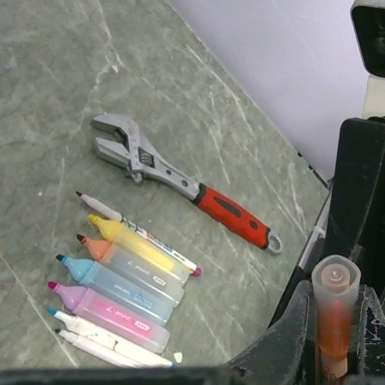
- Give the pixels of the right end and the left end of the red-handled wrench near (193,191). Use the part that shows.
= (282,248) and (88,123)
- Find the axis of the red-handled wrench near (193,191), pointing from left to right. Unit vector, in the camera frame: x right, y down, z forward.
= (0.80, 0.53, 0.29)
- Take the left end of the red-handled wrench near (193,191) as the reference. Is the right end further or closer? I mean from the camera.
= Further
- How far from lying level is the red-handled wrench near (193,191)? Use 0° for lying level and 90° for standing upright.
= 0 degrees
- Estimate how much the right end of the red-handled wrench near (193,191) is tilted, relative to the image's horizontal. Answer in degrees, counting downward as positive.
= 33
